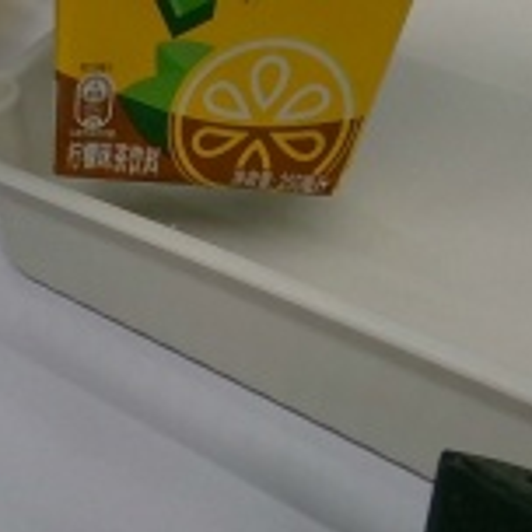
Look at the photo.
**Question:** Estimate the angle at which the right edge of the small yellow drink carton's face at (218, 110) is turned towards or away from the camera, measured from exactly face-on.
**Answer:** away by 4 degrees

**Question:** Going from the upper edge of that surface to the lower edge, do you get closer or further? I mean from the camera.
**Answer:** further

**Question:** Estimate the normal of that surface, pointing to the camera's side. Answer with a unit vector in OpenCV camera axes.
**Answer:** [0.10, 0.55, -0.83]

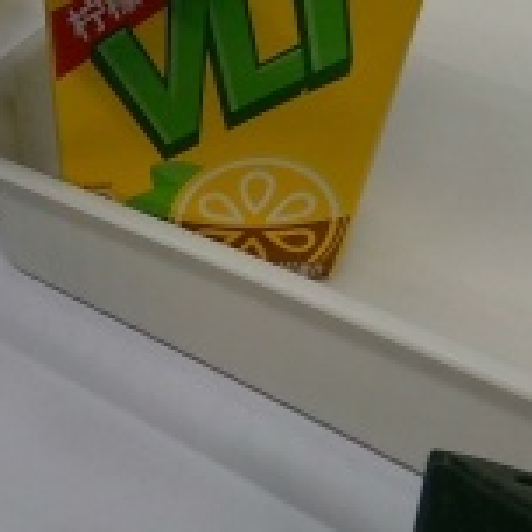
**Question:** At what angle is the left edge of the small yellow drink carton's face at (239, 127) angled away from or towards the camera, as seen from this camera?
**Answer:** towards by 3 degrees

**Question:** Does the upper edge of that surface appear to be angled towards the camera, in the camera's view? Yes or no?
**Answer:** yes

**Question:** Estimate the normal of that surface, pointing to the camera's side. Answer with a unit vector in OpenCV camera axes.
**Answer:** [0.05, 0.66, -0.75]

